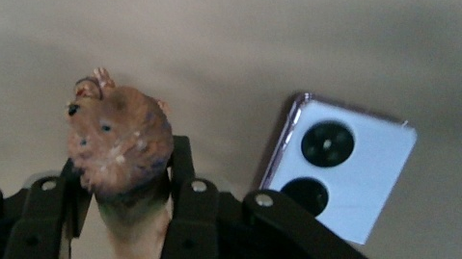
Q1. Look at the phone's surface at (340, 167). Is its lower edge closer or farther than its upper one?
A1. farther

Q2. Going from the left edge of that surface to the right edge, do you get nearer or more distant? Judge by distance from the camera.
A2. more distant

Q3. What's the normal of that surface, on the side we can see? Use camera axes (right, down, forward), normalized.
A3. (0.18, 0.46, -0.87)

